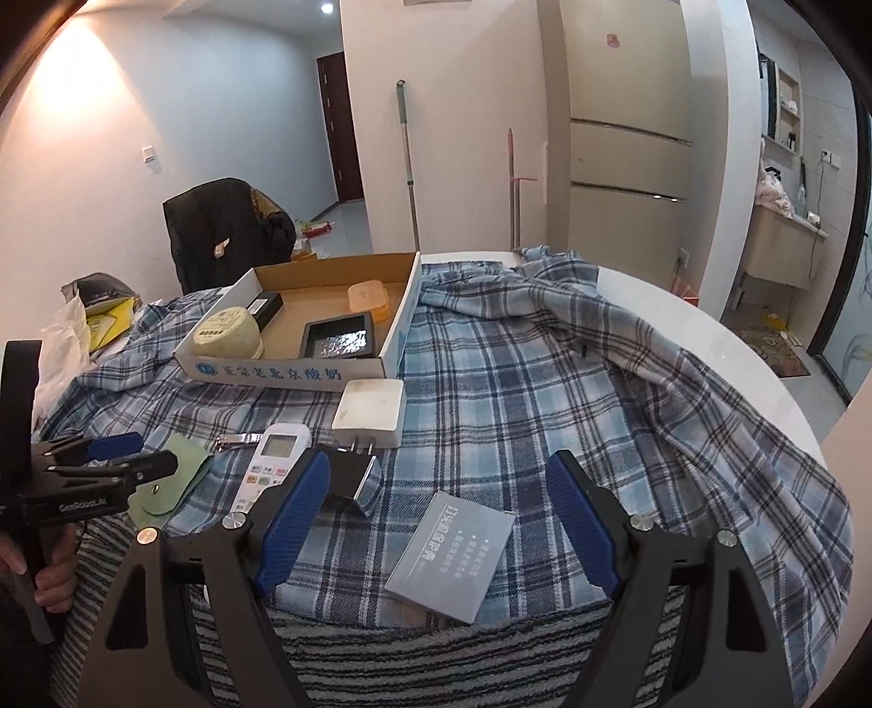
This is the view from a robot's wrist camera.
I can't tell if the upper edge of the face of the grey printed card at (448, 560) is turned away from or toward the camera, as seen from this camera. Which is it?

Away

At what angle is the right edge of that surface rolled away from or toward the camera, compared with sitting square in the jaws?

6° toward

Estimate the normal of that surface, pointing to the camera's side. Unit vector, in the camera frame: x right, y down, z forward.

[-0.09, -0.77, -0.63]

